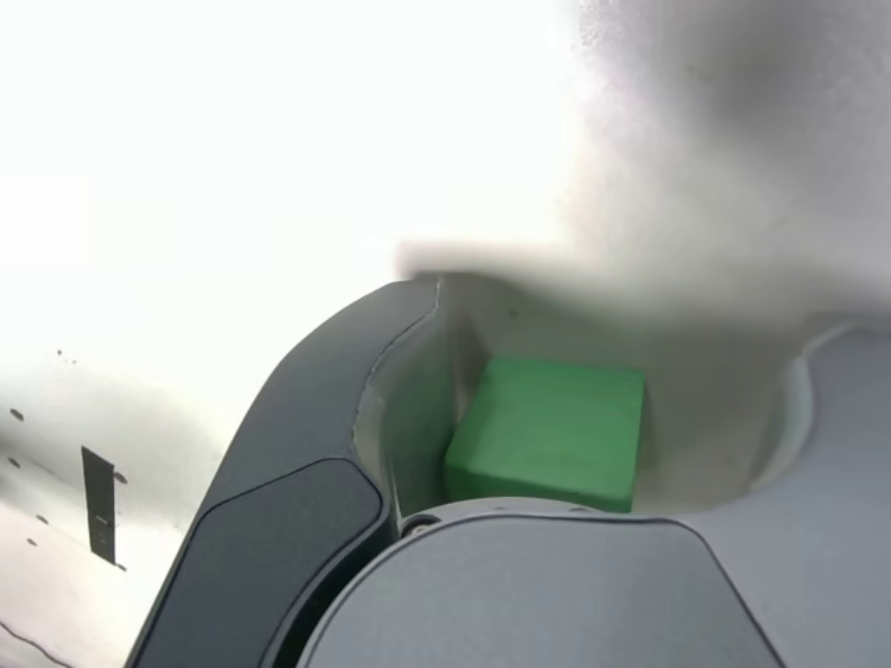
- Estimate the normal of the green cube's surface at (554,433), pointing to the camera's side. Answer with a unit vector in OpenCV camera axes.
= (-0.12, -0.78, -0.61)
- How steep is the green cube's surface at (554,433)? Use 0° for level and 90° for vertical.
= 87°
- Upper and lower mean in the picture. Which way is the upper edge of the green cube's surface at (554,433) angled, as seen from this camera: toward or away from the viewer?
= Away
